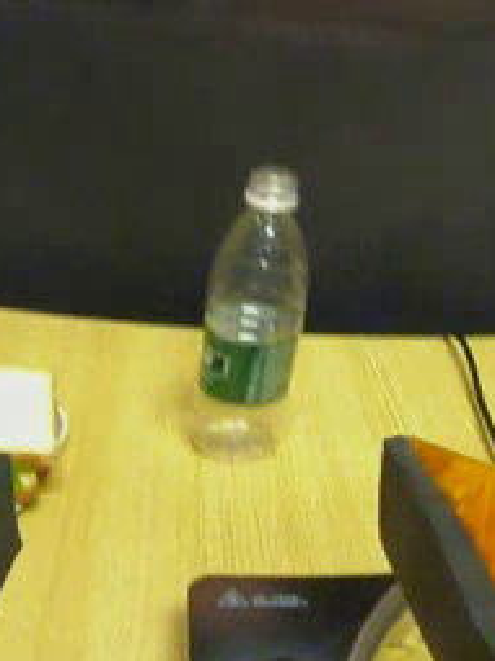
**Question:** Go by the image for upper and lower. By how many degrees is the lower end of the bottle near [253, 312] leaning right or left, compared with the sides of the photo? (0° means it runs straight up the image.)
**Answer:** left by 9 deg

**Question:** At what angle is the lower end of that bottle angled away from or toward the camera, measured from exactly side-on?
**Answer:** away from the camera by 24 deg

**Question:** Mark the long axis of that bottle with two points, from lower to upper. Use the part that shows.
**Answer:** [230, 457] and [274, 166]

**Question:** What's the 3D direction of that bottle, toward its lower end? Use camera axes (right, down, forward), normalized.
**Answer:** [-0.12, 0.90, 0.42]

